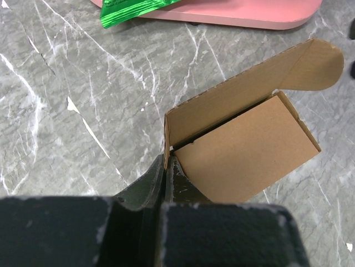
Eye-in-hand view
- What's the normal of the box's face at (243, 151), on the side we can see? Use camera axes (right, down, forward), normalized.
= [0.06, -0.29, -0.96]
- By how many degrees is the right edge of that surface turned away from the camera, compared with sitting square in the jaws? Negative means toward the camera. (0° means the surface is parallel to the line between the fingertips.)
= 4
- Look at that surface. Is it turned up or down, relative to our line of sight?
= up
